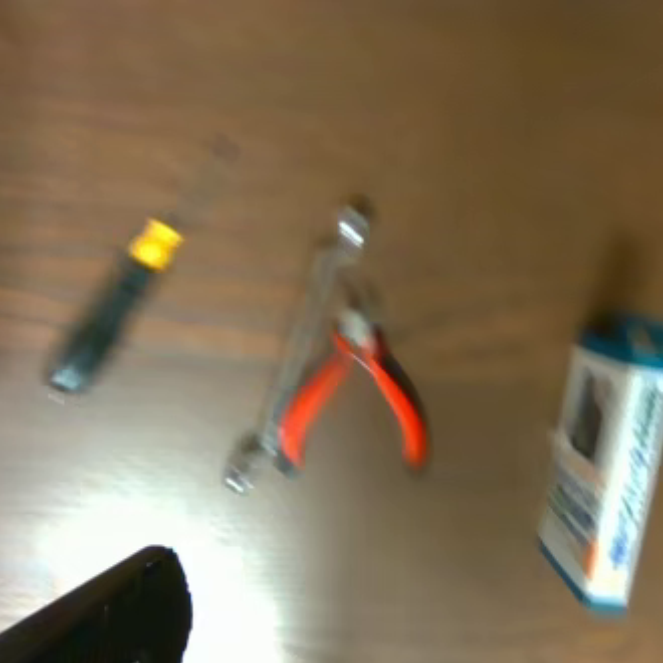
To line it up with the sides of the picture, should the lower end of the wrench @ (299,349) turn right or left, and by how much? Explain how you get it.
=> Ends: lower (241,494); upper (356,207)
Result: Turn it right by 22 degrees
